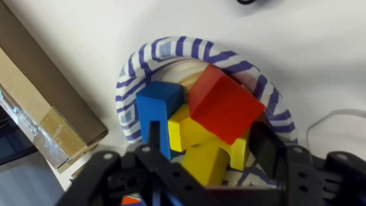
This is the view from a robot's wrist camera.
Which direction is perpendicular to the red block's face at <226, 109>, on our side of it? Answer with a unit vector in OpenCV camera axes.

[-0.16, 0.27, -0.95]

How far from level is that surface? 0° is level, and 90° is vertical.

24°.

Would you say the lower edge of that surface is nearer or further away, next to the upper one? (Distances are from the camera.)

Further away.

